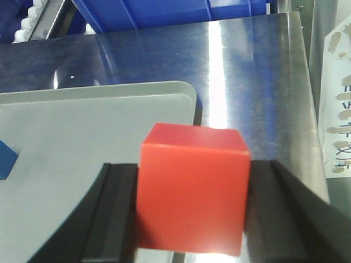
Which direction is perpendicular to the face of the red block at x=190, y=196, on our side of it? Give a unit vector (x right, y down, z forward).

(-0.03, 0.24, -0.97)

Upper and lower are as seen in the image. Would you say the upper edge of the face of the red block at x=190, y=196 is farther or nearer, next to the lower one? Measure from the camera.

Nearer.

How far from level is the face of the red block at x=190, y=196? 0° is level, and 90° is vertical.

53 degrees.

